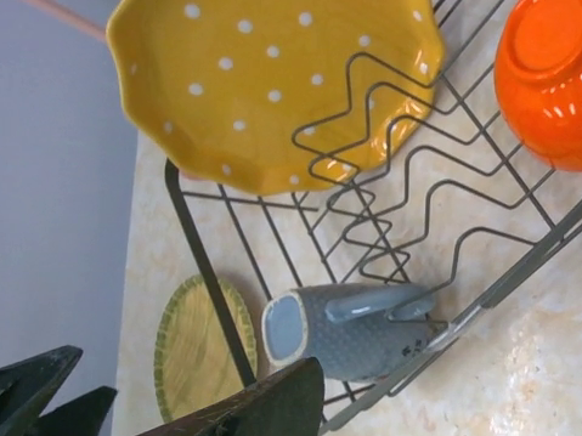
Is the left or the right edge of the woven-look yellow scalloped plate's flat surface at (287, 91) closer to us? left
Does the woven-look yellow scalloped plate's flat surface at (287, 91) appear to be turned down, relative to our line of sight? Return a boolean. true
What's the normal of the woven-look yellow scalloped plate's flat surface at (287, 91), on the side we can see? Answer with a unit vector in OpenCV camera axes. (0.23, 0.65, -0.73)
